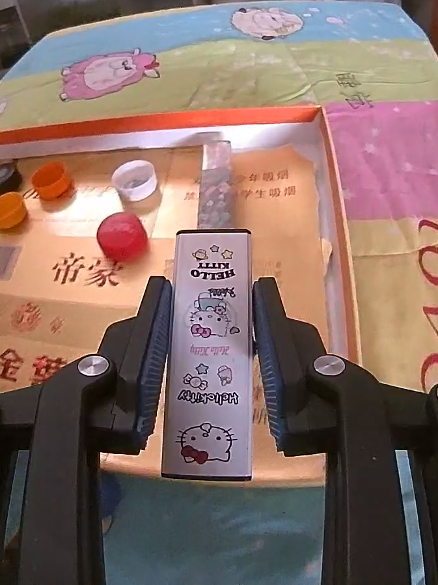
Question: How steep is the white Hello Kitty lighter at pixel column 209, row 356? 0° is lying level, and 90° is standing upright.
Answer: 9 deg

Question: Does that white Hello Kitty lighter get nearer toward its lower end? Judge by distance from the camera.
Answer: Yes

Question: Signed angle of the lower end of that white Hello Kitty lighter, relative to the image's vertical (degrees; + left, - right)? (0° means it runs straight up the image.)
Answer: 2

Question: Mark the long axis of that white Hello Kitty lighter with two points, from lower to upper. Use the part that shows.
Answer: column 205, row 480 and column 214, row 229

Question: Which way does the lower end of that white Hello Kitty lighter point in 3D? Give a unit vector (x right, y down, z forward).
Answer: [-0.02, 0.93, -0.36]

